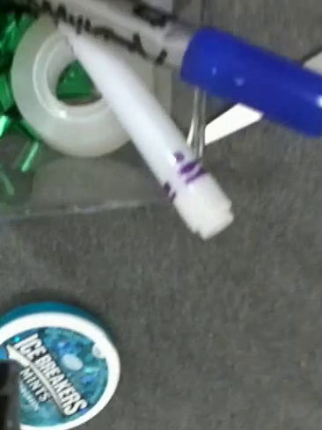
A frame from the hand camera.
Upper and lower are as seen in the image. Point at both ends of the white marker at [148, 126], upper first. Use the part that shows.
[70, 15] and [221, 230]

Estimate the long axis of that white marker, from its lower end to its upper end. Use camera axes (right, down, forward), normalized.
(-0.56, -0.81, 0.17)

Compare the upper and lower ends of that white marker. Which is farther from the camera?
upper

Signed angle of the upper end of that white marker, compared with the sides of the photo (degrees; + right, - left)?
-35

